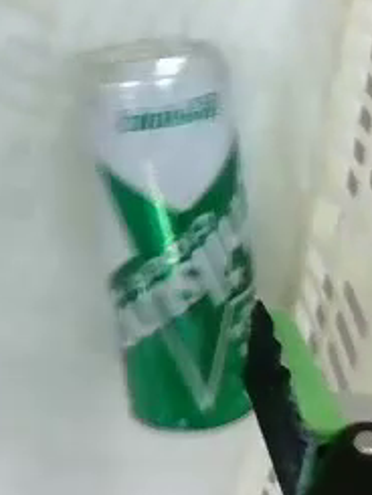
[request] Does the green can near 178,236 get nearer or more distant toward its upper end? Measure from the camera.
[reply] Nearer.
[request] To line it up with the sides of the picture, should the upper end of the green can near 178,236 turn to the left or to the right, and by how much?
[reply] Turn it right by 3 degrees.
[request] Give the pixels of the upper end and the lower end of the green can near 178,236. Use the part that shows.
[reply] 165,41 and 183,432
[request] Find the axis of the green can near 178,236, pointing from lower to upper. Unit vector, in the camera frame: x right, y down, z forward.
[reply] [-0.04, -0.95, -0.30]
